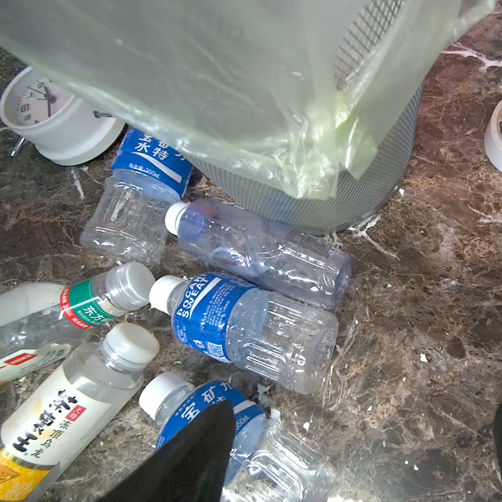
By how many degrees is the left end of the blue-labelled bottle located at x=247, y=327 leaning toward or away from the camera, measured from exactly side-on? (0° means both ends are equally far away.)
Away by 27°.

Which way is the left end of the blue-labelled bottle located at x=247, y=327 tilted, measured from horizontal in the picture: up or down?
Up.

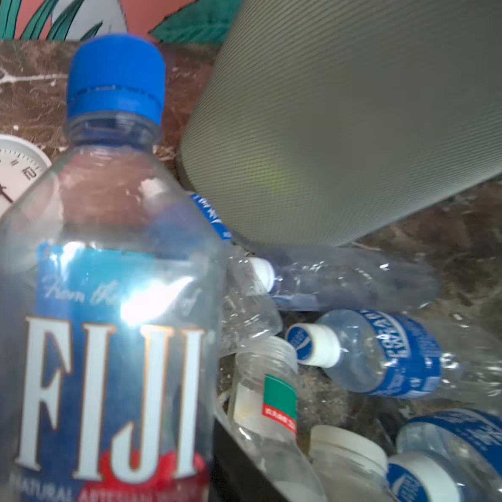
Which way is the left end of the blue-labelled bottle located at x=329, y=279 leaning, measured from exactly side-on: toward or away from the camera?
Toward.

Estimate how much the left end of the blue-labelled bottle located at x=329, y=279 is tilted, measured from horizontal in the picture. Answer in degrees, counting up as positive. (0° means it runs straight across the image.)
3

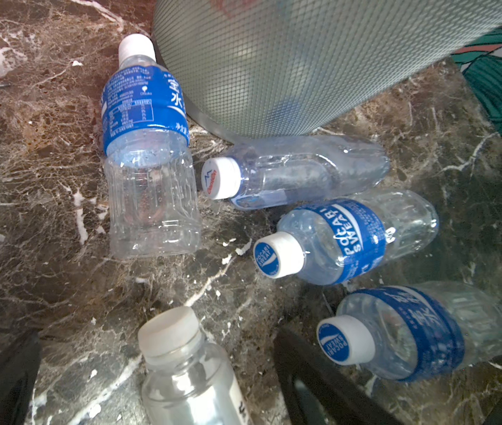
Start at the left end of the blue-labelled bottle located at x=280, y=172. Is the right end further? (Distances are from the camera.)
Yes.

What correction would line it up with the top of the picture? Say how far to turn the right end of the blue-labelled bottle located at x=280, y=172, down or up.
Turn it down by 7°.

